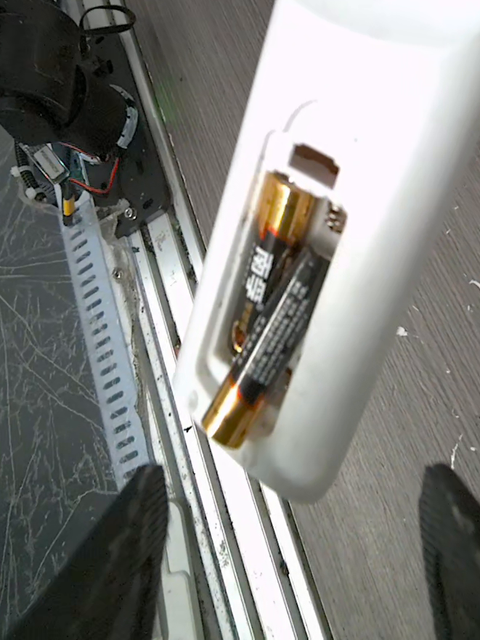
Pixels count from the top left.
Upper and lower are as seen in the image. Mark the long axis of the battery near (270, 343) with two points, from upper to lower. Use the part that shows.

(316, 252) and (219, 443)

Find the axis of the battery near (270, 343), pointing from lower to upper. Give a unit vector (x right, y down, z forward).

[0.45, -0.84, -0.31]

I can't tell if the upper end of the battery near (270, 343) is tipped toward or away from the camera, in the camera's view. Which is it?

toward the camera

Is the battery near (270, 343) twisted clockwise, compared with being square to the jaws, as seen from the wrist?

yes

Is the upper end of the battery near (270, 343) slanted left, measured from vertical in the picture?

no

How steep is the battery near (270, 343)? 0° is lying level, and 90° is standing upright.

6°

